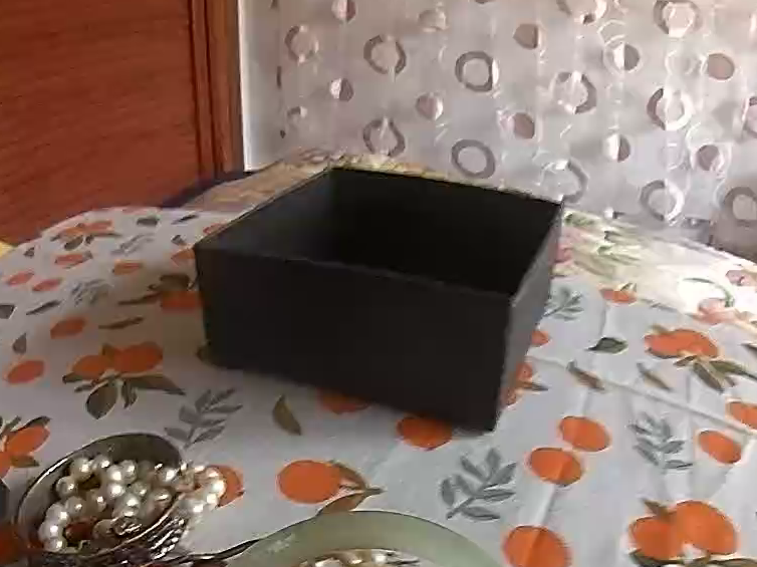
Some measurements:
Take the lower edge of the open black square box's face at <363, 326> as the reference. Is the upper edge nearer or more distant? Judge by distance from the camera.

nearer

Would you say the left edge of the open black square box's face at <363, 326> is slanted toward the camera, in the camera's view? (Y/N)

N

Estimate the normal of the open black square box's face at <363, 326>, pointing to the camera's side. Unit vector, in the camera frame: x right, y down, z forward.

x=-0.38, y=0.41, z=-0.83

